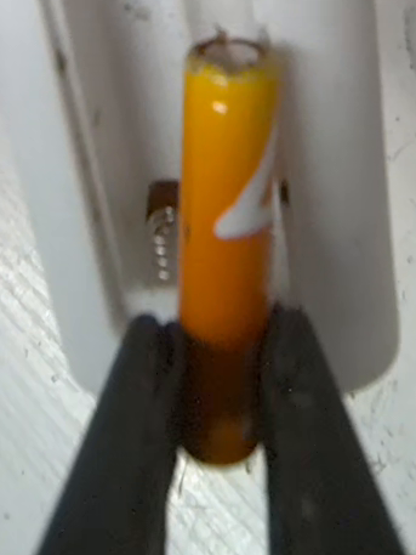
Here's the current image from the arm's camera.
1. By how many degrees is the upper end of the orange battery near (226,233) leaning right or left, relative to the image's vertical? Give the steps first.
Ends: upper (229,37); lower (221,464)
Result: 1 degree right.
